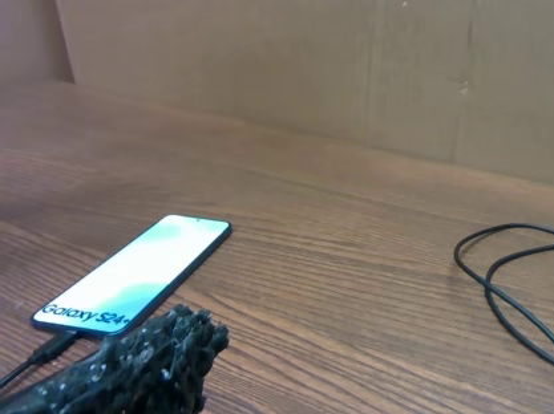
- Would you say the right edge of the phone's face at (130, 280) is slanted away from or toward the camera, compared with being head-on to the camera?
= Toward the camera.
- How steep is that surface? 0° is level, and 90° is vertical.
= 1°.
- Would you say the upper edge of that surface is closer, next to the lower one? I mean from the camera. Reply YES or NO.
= NO
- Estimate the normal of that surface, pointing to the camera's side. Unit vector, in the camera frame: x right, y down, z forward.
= x=-0.09, y=-0.87, z=-0.48
